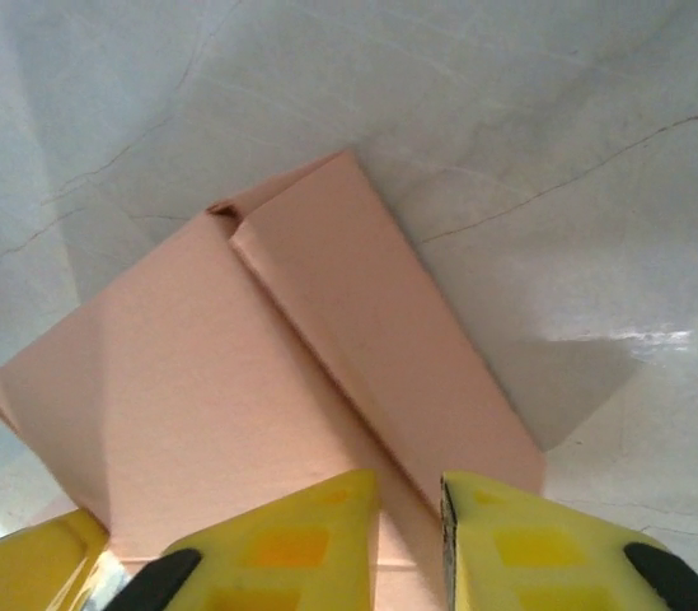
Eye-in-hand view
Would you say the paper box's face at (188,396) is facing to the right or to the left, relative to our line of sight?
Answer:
left
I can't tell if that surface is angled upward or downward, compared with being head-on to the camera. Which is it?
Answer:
down
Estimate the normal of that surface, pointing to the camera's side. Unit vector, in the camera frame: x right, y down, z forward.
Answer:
[-0.54, 0.39, -0.75]
